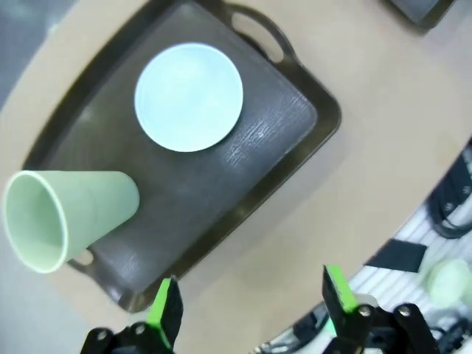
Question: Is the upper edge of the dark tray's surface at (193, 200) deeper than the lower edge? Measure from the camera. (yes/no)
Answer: No

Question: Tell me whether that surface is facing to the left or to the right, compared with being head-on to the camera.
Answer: Left

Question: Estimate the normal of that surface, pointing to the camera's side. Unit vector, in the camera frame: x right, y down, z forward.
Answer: (-0.08, 0.09, -0.99)

